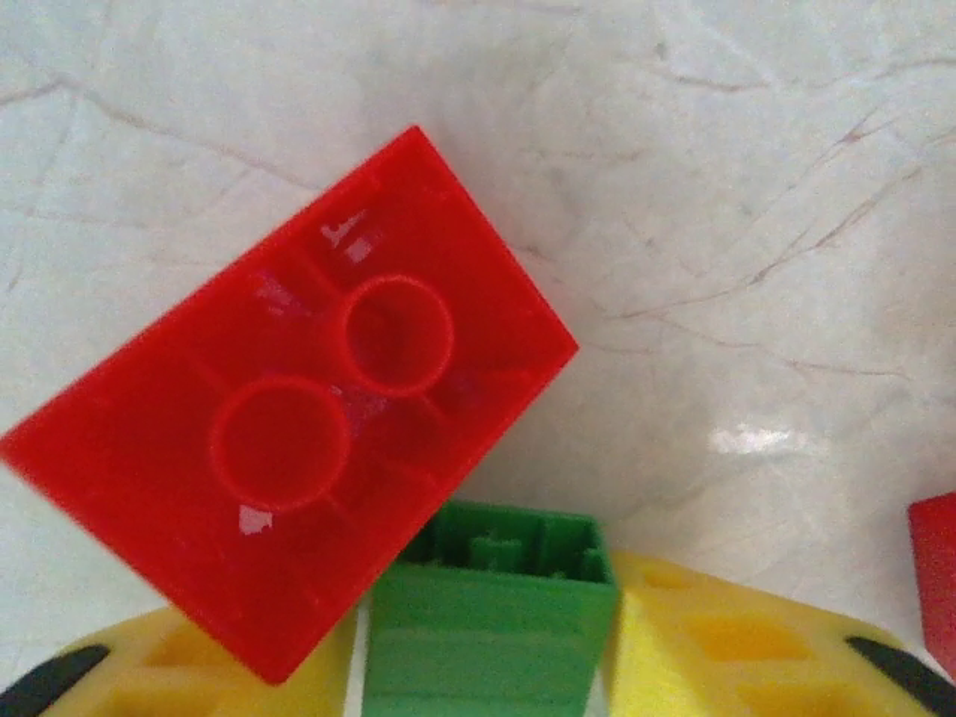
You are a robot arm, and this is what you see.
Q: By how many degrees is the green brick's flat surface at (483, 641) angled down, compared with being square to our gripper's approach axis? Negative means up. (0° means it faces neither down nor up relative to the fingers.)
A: -7
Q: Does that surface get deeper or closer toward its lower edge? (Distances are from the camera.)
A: deeper
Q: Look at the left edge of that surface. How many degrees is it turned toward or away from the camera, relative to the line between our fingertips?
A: toward the camera by 5°
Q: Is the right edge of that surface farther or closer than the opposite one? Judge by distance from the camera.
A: farther
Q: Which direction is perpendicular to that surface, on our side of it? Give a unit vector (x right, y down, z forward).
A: [0.10, 0.32, -0.94]
